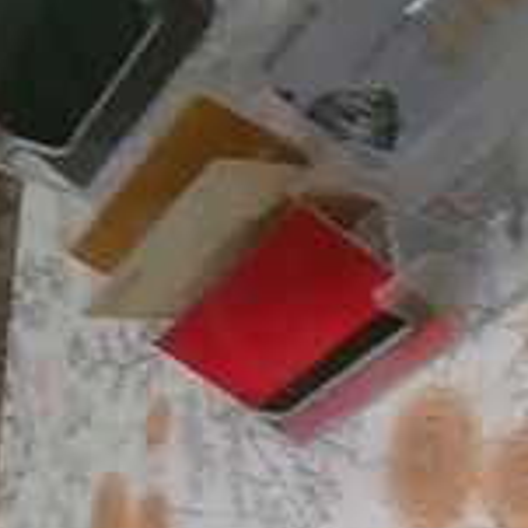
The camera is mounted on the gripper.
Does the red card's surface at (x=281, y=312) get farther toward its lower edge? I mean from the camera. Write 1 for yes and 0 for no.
1
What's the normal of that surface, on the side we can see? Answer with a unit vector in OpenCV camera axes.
(-0.33, 0.66, -0.67)
